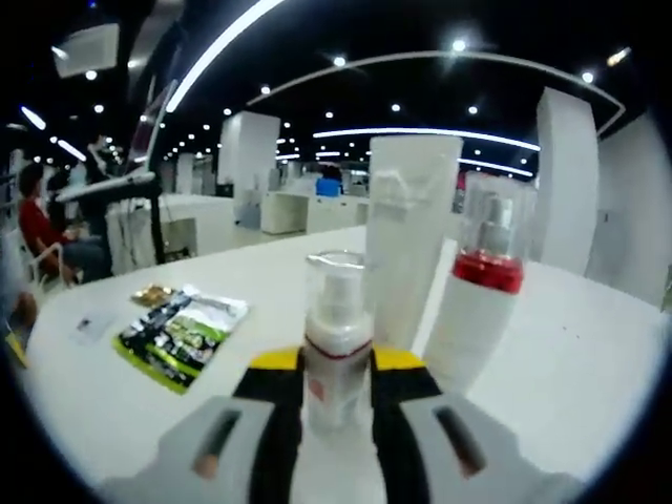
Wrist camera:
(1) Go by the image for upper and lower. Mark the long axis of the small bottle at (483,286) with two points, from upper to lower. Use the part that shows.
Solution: (503,177) and (439,387)
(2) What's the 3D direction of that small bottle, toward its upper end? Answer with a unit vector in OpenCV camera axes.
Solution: x=0.20, y=-0.97, z=-0.15
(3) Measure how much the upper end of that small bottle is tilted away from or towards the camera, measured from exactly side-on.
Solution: 10° towards
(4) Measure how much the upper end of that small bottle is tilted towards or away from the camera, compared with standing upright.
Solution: 10° away
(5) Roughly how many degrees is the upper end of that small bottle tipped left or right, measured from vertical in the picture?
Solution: 17° right
